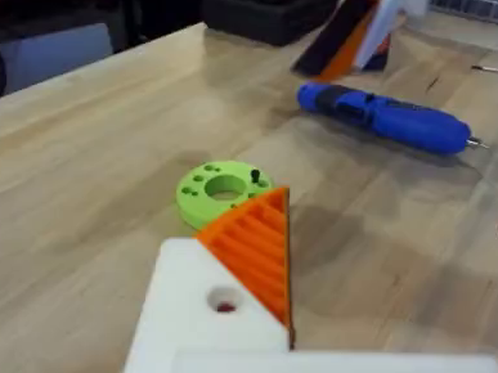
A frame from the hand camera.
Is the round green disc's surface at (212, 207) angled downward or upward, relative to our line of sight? upward
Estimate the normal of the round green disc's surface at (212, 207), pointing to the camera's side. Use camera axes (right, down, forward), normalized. (-0.03, -0.78, -0.63)
